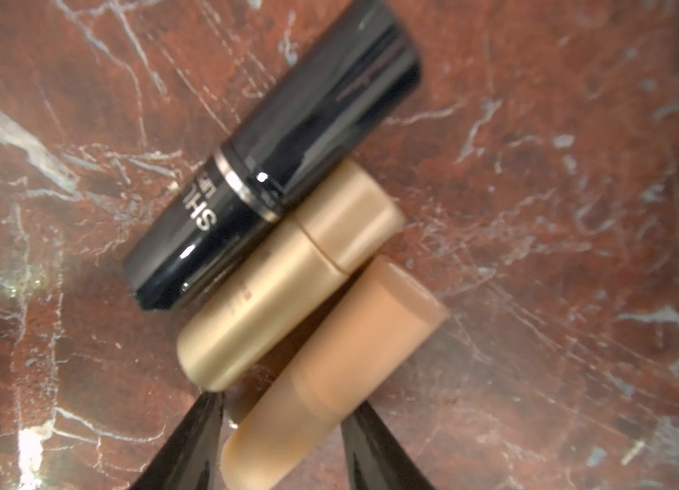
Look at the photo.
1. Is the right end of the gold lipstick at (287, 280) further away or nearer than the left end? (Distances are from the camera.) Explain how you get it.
Ends: right (381, 188); left (187, 377)
Axis, left to right (right, down, forward): [0.74, -0.67, -0.13]
Result: Nearer
